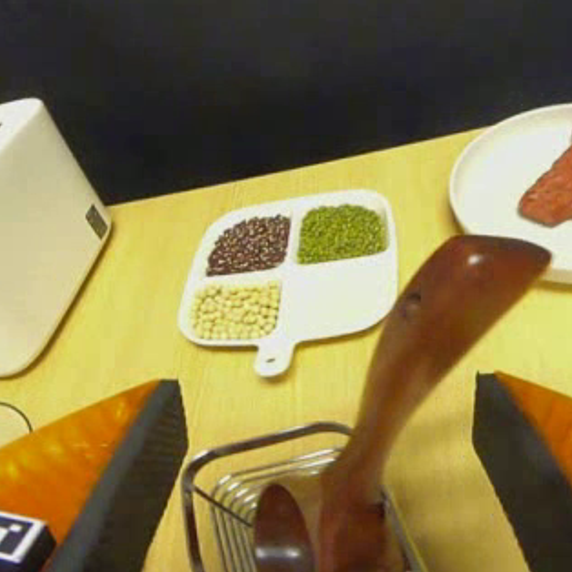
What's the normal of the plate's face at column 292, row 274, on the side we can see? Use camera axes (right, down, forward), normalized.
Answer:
(-0.30, -0.66, -0.69)
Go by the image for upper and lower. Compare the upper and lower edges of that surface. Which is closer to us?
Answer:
the lower edge
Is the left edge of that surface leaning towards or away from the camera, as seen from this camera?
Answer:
away from the camera
